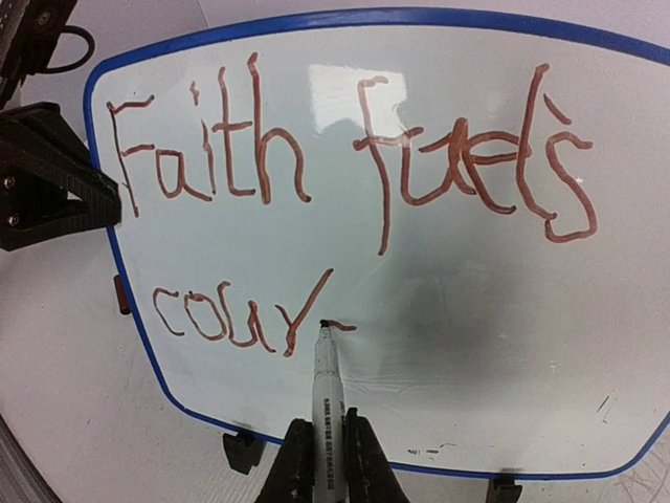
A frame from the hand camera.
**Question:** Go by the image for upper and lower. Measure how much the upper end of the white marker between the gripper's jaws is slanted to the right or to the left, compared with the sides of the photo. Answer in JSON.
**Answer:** {"direction": "left", "degrees": 3}

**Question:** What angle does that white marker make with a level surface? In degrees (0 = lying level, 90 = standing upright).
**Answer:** 34°

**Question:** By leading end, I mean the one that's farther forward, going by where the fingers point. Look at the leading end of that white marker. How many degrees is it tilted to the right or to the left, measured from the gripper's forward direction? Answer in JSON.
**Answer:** {"direction": "left", "degrees": 2}

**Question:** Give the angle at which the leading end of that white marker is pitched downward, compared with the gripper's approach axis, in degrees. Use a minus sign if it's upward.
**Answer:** 4

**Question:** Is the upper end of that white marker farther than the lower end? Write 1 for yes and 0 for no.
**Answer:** 1

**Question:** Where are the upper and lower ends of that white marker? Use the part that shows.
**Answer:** (324,322) and (332,502)

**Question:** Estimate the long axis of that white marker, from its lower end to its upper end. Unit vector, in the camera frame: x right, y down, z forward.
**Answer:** (-0.05, -0.38, 0.93)

